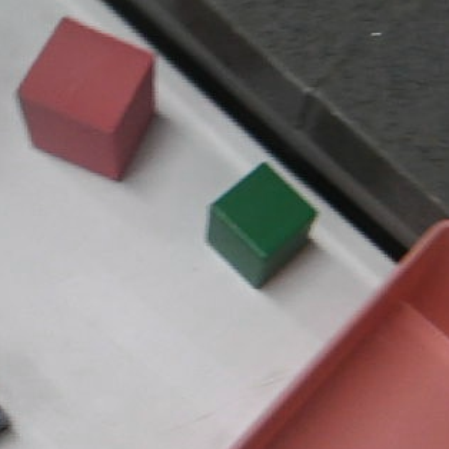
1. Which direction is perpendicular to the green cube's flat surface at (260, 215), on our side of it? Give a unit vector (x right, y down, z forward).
(0.05, -0.40, -0.91)
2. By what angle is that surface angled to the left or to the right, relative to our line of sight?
6 degrees right
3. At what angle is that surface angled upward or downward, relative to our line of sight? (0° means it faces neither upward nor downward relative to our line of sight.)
25 degrees up
